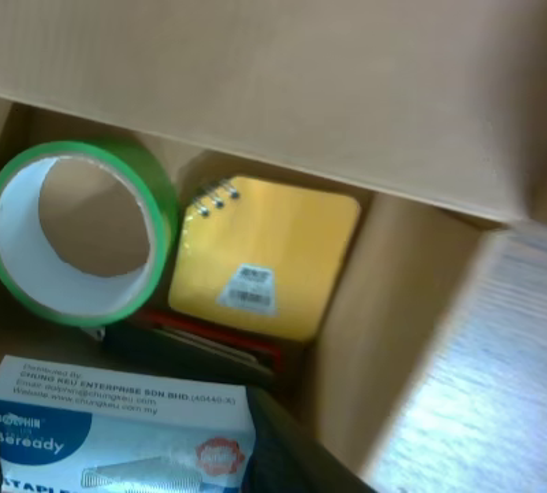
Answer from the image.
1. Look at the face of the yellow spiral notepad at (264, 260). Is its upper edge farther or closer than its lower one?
Closer.
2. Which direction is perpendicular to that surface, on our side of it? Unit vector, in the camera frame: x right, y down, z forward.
[0.08, 0.35, -0.93]
